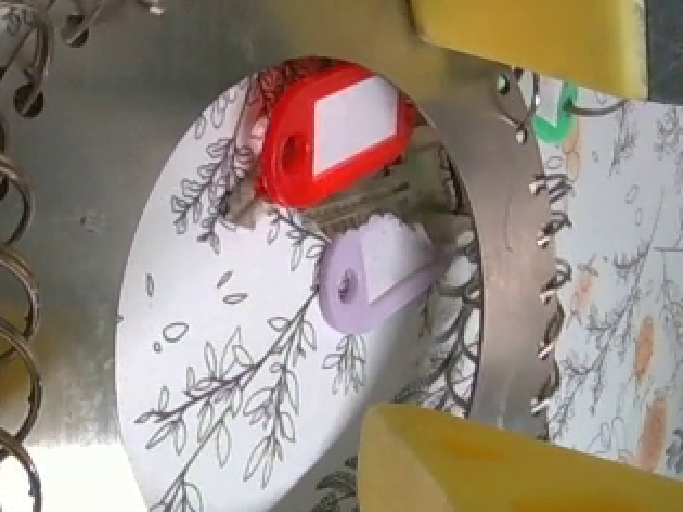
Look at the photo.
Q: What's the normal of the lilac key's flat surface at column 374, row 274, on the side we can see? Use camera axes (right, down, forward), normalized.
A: x=0.82, y=0.17, z=-0.54
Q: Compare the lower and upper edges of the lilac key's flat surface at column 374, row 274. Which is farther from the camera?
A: Lower
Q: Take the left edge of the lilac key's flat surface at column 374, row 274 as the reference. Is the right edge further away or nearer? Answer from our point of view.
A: Further away
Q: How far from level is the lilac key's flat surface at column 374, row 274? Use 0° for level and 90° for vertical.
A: 2°
